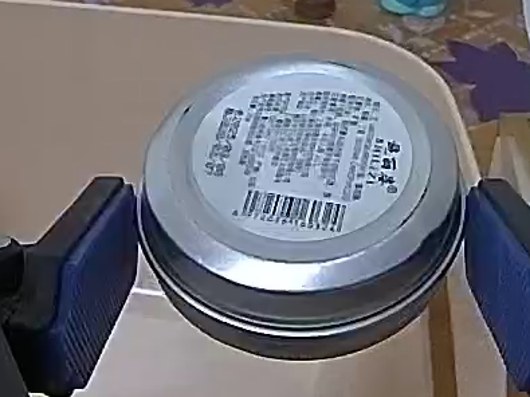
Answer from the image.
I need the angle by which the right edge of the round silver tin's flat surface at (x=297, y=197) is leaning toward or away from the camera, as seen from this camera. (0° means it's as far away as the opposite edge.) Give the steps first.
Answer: Normal (right, down, forward): [-0.07, -0.52, -0.85]
Result: Toward the camera by 3°.
